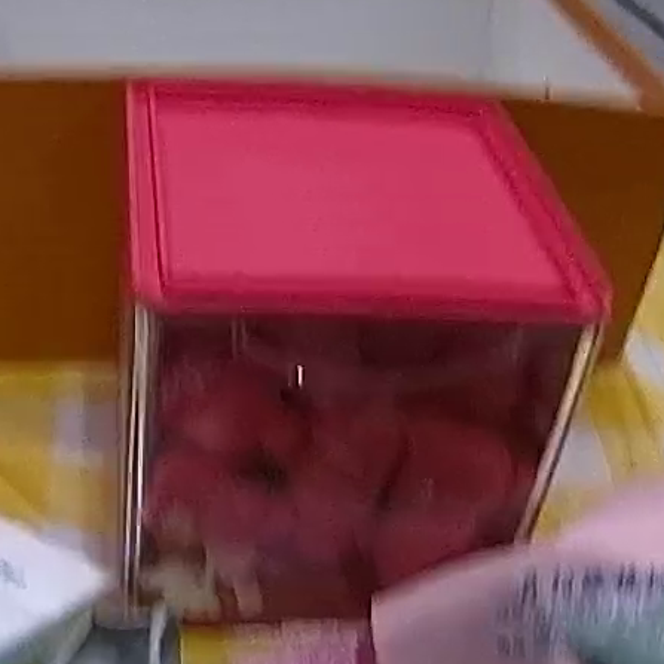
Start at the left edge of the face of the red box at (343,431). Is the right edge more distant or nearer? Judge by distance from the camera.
More distant.

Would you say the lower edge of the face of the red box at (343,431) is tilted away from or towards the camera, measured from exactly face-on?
Away from the camera.

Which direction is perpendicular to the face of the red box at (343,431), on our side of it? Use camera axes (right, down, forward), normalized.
[0.14, 0.59, -0.79]

